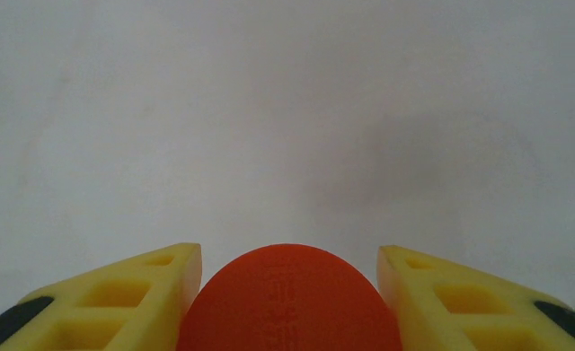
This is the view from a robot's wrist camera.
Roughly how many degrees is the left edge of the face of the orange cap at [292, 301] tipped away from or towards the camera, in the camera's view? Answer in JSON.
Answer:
{"direction": "away", "degrees": 2}
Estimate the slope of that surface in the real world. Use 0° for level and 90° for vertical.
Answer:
45 degrees.
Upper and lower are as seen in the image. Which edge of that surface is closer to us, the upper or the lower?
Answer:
Lower.
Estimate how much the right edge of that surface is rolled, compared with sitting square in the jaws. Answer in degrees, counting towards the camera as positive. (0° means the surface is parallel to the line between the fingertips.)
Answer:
3
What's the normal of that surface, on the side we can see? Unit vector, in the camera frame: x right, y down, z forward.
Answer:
x=-0.05, y=-0.61, z=-0.79
